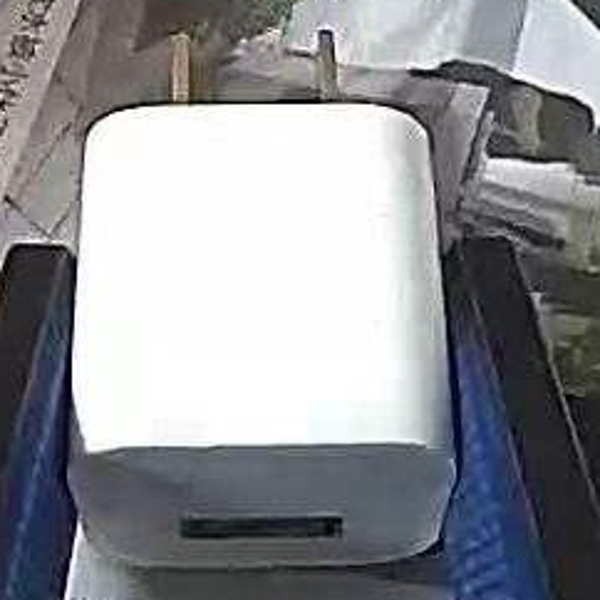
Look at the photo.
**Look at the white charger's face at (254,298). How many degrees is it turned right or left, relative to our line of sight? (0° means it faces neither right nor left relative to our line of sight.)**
Left by 6 deg.

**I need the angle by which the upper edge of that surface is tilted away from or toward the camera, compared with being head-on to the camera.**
Away from the camera by 26 deg.

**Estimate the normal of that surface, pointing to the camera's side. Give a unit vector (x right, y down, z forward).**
(-0.07, -0.44, -0.90)

